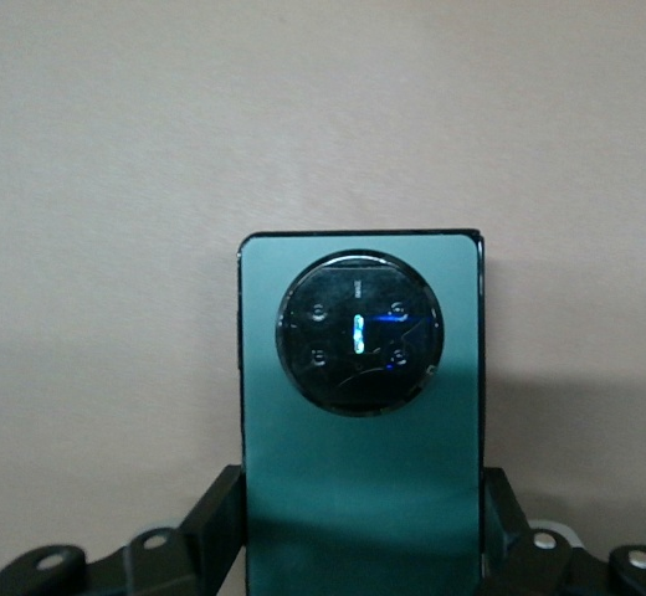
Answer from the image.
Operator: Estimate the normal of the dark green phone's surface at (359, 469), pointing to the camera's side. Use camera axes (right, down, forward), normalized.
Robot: x=-0.18, y=0.02, z=-0.98
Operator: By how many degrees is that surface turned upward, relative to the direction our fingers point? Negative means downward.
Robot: 3
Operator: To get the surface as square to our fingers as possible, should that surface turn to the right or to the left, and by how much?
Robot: turn it 2 degrees right
